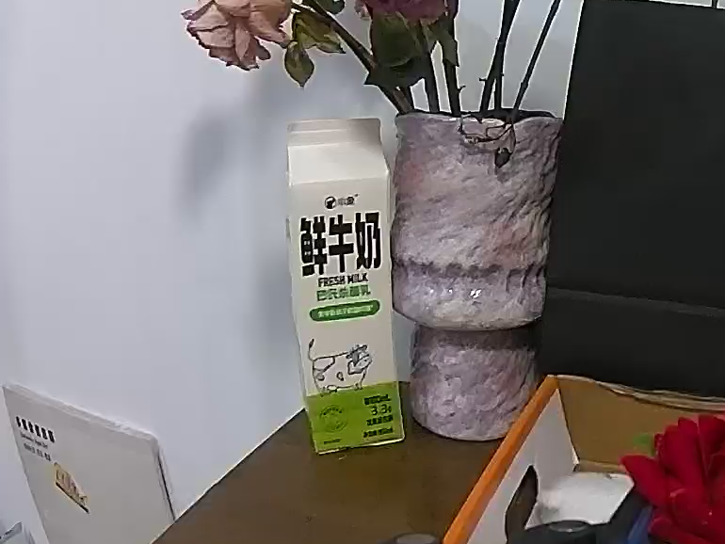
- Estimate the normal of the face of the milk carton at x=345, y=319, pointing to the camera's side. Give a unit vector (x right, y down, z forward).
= x=0.14, y=0.23, z=-0.96
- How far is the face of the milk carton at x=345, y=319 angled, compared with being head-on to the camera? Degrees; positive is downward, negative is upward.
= 17
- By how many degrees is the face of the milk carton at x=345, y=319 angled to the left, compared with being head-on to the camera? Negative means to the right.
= -7
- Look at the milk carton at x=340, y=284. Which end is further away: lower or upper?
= Lower
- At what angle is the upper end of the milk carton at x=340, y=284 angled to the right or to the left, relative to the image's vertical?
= Left by 4 degrees
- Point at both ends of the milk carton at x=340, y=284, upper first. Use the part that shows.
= x=337, y=119 and x=358, y=447
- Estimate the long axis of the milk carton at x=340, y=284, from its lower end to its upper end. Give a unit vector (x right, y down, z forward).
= x=-0.06, y=-0.97, z=-0.21
